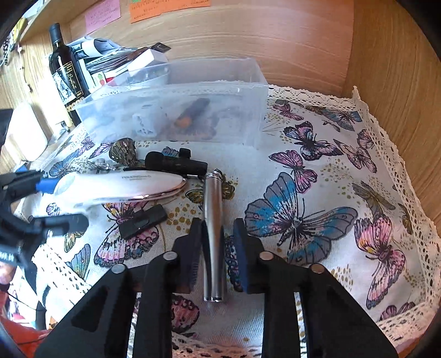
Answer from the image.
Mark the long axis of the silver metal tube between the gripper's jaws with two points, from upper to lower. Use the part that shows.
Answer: column 212, row 169 and column 216, row 301
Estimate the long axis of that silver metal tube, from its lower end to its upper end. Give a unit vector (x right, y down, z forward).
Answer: [-0.05, -0.79, 0.61]
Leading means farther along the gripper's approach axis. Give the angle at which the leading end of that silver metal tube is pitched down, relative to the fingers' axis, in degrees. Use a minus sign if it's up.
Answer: -39
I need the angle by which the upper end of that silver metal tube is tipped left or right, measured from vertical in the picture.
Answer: 2 deg left.
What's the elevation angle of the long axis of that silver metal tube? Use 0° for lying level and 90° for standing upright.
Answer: 3 deg.
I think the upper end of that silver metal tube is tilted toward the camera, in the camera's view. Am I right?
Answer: No.
